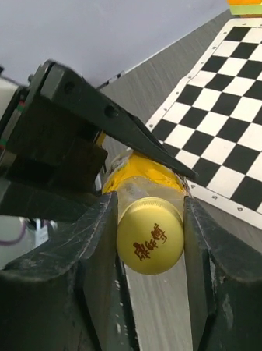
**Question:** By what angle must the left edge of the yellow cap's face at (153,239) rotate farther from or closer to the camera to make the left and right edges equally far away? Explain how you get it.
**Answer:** Normal (right, down, forward): x=-0.06, y=0.09, z=-0.99
Result: 0°

